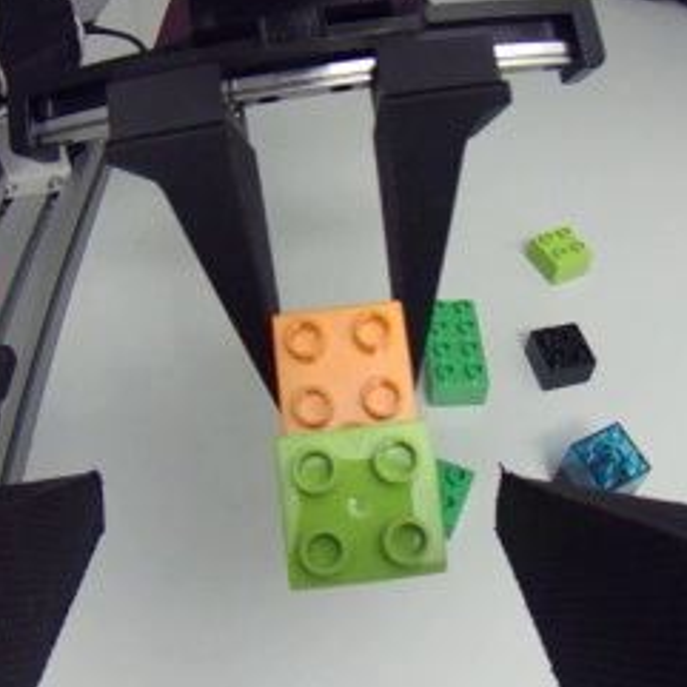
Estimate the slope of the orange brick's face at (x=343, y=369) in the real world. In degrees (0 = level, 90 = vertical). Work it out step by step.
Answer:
Normal (right, down, forward): [0.01, -0.33, -0.94]
Up: [-0.01, -0.64, -0.76]
Result: 21°
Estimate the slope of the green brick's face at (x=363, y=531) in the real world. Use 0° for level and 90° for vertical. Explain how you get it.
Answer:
Normal (right, down, forward): [0.04, -0.30, -0.95]
Up: [-0.01, -0.64, -0.76]
Result: 23°
